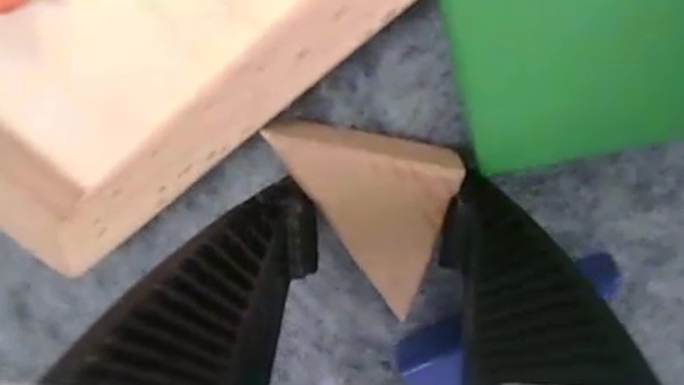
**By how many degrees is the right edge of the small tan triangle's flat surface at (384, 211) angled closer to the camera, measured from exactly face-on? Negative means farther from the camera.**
-4

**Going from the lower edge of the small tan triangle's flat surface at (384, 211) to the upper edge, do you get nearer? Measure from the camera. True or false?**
true

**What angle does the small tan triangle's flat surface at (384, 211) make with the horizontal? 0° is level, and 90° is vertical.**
1°

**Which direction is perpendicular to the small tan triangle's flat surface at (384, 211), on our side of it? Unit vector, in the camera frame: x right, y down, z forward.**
[0.00, 0.59, -0.81]

